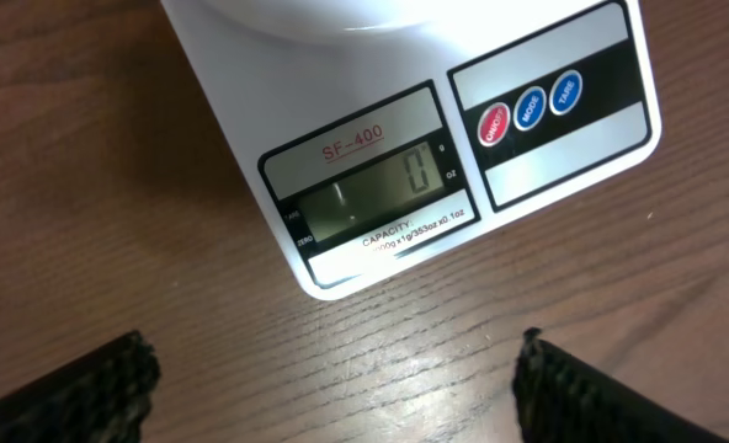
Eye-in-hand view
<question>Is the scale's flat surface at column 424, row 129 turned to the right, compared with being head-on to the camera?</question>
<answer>Yes</answer>
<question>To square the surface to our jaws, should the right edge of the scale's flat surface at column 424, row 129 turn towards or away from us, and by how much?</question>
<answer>Turn it 6° towards us</answer>
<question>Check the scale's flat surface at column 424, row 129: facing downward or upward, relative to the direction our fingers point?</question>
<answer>Up</answer>
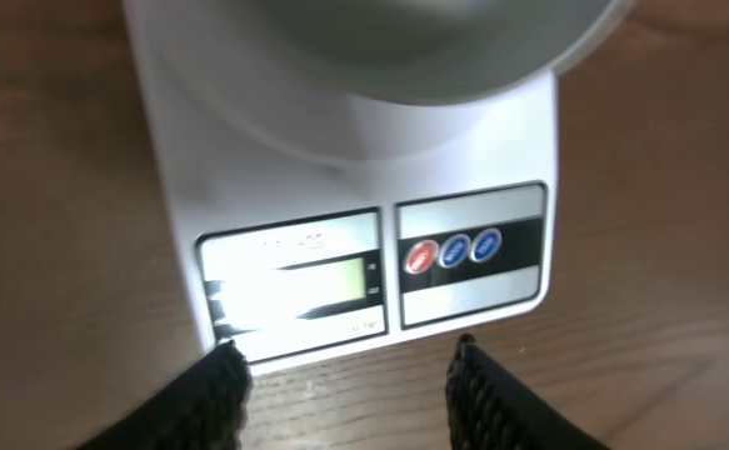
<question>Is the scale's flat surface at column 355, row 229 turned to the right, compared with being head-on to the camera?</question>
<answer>Yes</answer>
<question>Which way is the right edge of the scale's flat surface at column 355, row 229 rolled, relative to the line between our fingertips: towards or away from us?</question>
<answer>Away</answer>
